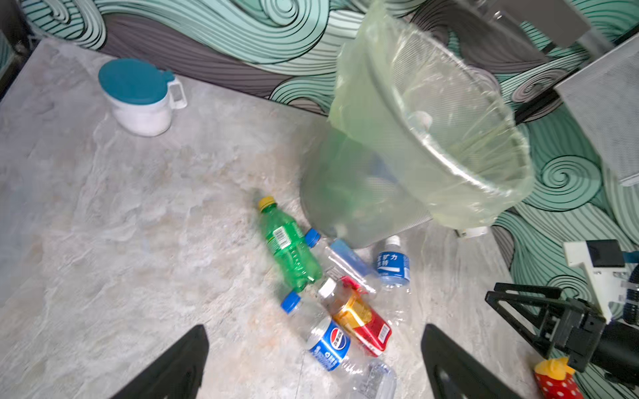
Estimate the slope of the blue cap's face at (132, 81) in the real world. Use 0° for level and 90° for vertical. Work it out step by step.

Normal (right, down, forward): [0.43, -0.36, -0.83]
Up: [0.41, -0.45, -0.80]
Result: 5°

